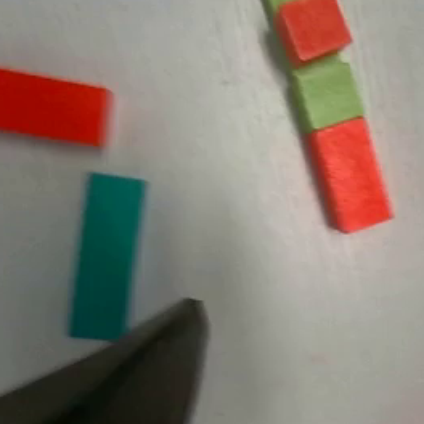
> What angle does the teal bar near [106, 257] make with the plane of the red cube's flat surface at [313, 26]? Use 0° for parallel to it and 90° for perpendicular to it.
1°
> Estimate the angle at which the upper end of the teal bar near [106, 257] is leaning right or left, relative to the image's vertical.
7° right
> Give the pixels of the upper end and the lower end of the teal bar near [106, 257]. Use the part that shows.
[116, 177] and [97, 339]
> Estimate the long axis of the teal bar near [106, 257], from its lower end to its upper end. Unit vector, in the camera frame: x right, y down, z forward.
(0.13, -0.99, -0.05)
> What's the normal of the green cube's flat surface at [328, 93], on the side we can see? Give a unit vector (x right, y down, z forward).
(0.01, 0.07, -1.00)
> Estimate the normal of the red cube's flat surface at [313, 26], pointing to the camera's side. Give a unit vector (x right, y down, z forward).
(-0.01, 0.04, -1.00)
